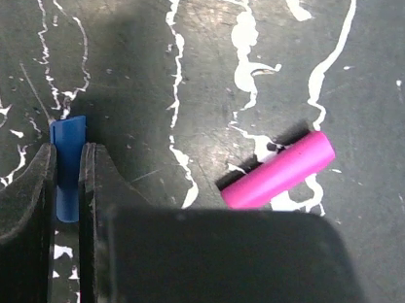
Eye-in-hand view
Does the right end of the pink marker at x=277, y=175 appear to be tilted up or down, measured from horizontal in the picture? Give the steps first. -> Ends: right x=331, y=142; left x=227, y=205
Result: Up.
